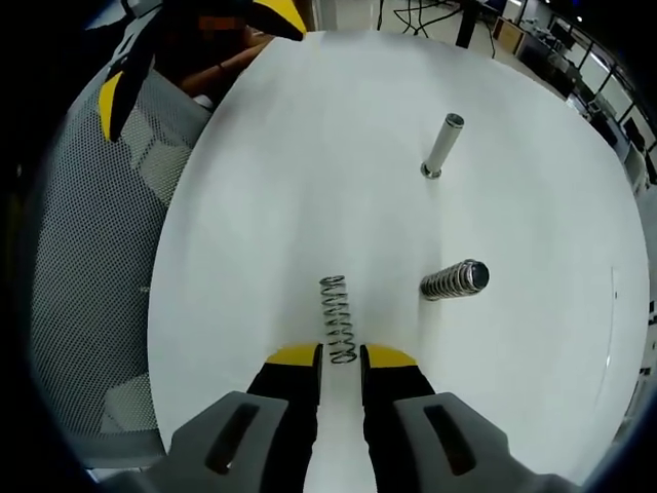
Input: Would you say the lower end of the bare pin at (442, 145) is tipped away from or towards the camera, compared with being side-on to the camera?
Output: Away.
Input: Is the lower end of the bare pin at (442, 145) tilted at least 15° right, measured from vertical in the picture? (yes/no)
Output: No.
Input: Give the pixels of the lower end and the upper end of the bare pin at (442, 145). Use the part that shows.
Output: (427, 177) and (457, 114)
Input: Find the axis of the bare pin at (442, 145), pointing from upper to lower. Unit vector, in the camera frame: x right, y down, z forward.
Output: x=0.11, y=0.26, z=0.96
